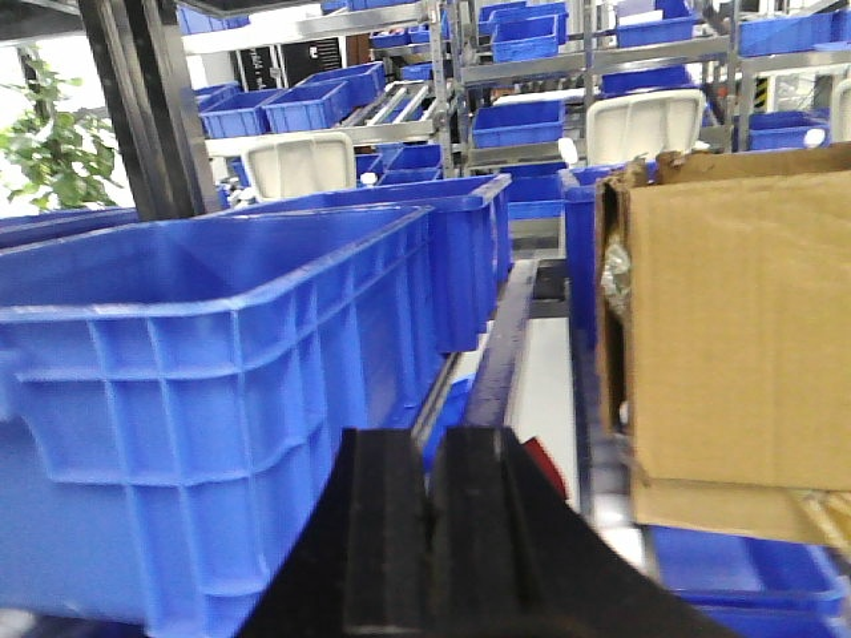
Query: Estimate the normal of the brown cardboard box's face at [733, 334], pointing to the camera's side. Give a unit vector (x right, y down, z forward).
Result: [-0.30, 0.23, -0.92]
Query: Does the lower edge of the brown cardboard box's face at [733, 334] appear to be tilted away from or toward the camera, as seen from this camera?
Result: away from the camera
